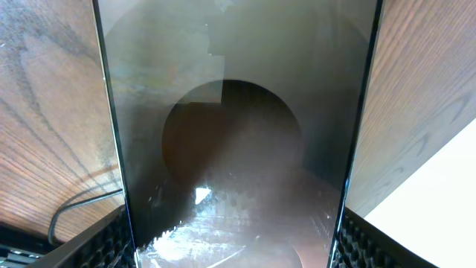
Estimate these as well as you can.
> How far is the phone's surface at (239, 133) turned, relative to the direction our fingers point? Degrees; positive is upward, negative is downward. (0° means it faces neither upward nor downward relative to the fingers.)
8
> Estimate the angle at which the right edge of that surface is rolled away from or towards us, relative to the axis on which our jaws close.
1° towards us.
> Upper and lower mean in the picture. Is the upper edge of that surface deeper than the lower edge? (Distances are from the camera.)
No.
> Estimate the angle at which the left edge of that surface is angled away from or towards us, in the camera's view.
1° away from us.
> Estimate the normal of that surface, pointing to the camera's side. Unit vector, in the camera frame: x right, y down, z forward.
x=-0.03, y=0.32, z=-0.95
